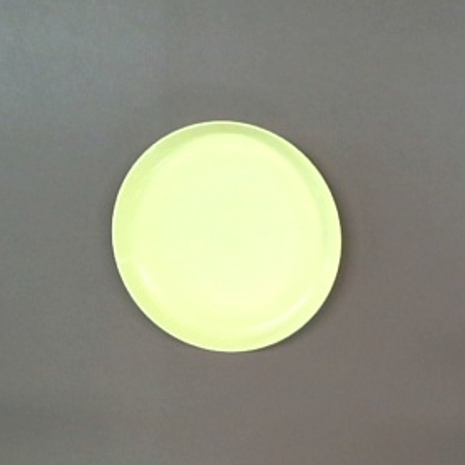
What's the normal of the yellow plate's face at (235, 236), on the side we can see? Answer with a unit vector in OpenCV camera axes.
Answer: x=-0.13, y=0.11, z=-0.99
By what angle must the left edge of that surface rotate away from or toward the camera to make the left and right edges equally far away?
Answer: Turn it toward the camera by 7 deg
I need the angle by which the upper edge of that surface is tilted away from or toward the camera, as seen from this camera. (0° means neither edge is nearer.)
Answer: Toward the camera by 7 deg
